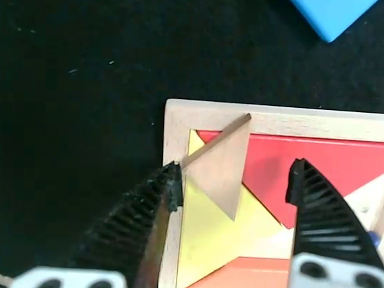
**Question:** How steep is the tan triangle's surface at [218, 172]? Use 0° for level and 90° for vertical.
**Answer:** 5°.

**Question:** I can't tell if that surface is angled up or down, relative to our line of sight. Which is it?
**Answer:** Down.

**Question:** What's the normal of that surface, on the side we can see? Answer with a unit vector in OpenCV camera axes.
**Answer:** (-0.05, 0.52, -0.85)

